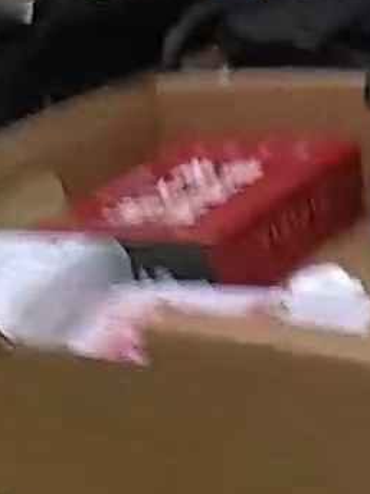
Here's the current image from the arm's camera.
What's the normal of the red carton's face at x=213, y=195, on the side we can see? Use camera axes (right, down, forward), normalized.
(-0.22, -0.90, -0.37)
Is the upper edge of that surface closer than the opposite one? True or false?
false
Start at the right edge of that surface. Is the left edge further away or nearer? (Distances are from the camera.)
further away
